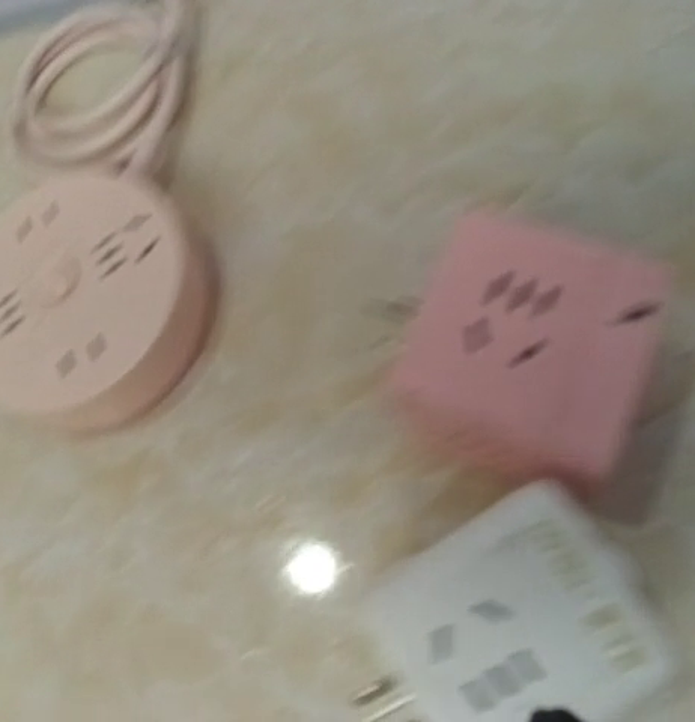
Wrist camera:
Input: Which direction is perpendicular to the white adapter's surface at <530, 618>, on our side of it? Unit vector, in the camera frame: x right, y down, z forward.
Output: [-0.21, -0.38, -0.90]
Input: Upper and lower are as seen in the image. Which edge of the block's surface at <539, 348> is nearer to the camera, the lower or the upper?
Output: Lower
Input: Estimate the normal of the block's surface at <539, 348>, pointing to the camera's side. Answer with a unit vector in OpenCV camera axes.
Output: [-0.20, -0.34, -0.92]
